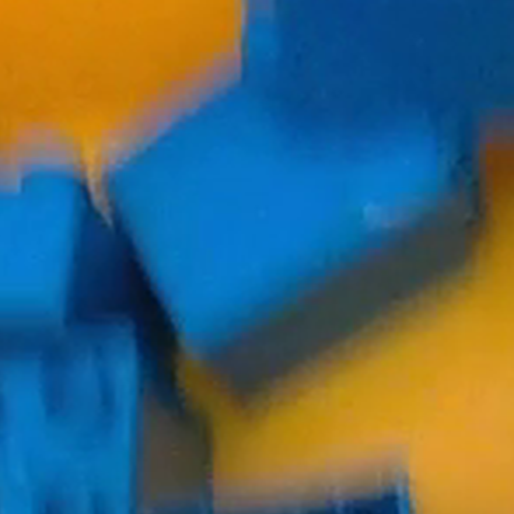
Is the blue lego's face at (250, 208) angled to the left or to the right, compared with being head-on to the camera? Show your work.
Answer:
Normal (right, down, forward): [-0.21, -0.36, -0.91]
Result: to the left
